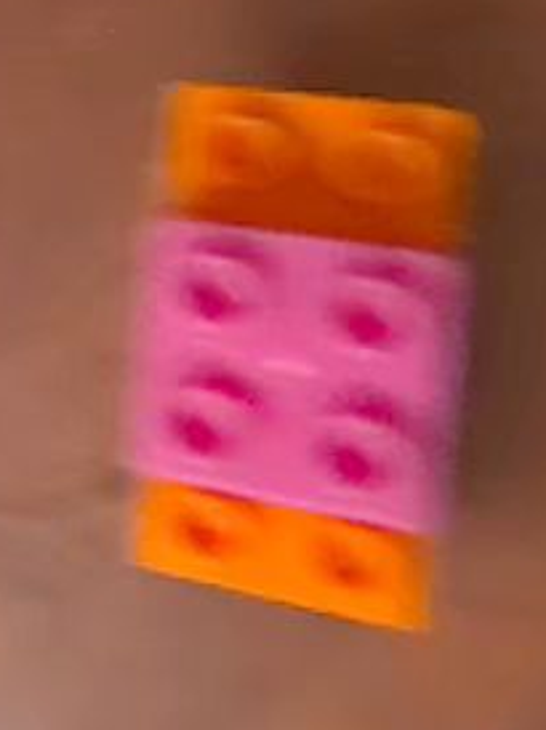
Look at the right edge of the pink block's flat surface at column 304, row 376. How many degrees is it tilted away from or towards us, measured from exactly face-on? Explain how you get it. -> Normal (right, down, forward): x=-0.07, y=0.14, z=-0.99
Result: 3 deg towards.
